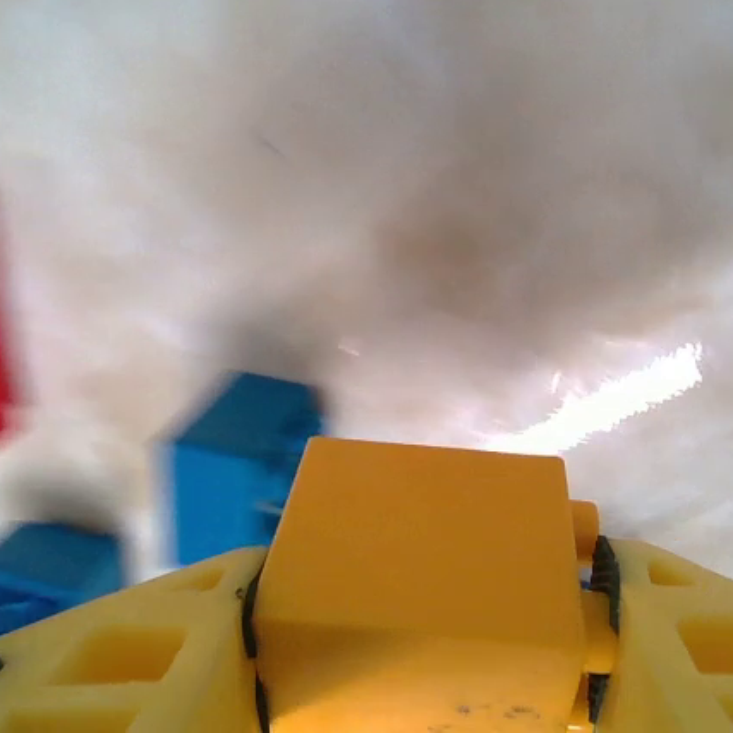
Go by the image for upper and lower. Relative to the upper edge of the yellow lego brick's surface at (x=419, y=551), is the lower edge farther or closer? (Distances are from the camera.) Closer.
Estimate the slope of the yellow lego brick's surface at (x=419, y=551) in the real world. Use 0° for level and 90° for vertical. 77 degrees.
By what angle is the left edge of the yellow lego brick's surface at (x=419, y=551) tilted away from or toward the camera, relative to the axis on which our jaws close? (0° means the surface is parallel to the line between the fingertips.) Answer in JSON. {"direction": "toward", "degrees": 2}
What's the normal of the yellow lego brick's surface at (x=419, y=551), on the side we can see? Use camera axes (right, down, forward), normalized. (-0.03, -0.78, -0.62)
